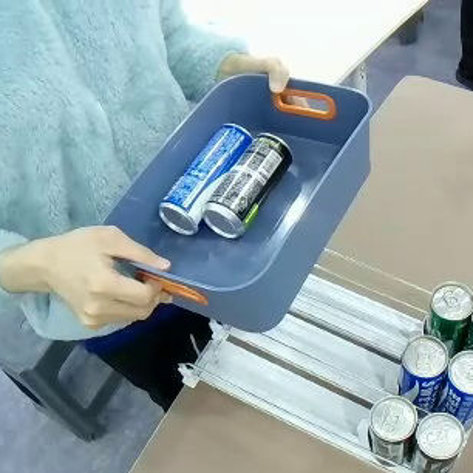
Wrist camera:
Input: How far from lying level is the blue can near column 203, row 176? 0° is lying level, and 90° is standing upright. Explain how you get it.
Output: Ends: lower column 168, row 227; upper column 240, row 126
Axis, upper to lower (right, down, forward): [-0.48, 0.77, -0.41]
Up: [-0.21, -0.61, -0.77]
Result: 3°
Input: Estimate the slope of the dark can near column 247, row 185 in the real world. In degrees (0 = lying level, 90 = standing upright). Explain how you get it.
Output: Ends: lower column 215, row 231; upper column 280, row 139
Axis, upper to lower (right, down, forward): [-0.49, 0.75, -0.44]
Up: [-0.21, -0.61, -0.77]
Result: 1°
